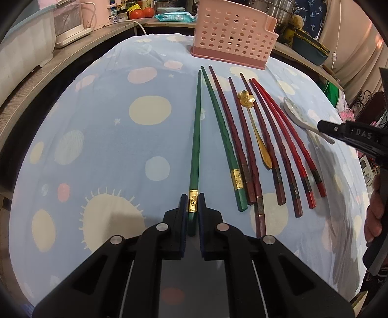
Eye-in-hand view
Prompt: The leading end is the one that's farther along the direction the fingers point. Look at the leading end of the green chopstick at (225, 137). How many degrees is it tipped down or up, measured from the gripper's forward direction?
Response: up by 47 deg

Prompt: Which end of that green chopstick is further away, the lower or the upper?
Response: the upper end

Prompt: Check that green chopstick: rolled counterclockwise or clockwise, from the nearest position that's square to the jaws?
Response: counterclockwise

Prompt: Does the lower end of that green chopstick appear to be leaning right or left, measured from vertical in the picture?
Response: right

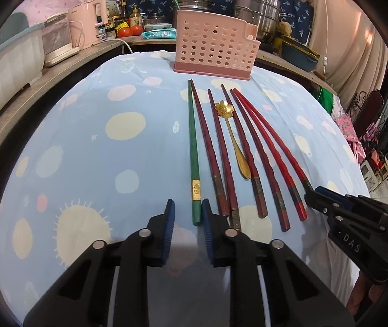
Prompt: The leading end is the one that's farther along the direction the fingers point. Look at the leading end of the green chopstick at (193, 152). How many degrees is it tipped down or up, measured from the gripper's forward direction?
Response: up by 40 deg

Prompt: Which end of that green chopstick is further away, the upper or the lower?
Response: the upper end

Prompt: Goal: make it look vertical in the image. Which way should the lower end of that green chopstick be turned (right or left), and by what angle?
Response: turn it left by 3 deg

